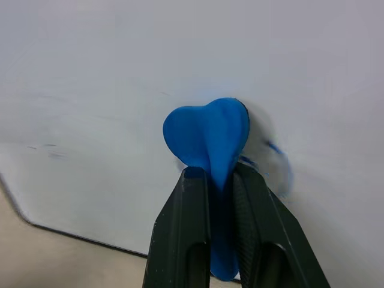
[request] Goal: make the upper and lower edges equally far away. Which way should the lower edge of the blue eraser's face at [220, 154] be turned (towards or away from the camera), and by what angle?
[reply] turn it towards the camera by 4°
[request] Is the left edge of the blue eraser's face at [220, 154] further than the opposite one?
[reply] yes
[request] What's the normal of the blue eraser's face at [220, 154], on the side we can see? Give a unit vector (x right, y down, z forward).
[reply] x=-0.48, y=0.03, z=-0.88
